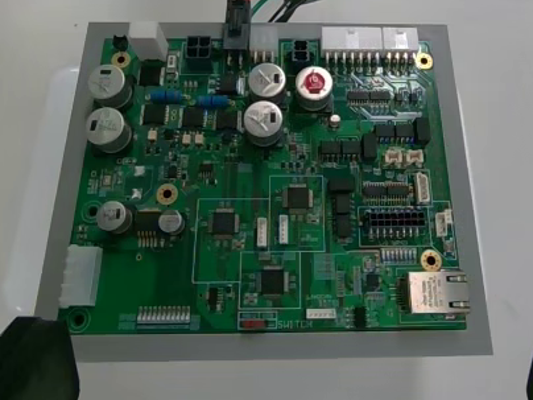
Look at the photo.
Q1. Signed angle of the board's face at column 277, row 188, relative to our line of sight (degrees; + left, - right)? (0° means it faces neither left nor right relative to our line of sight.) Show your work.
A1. Normal (right, down, forward): [-0.05, -0.21, -0.98]
Result: 2

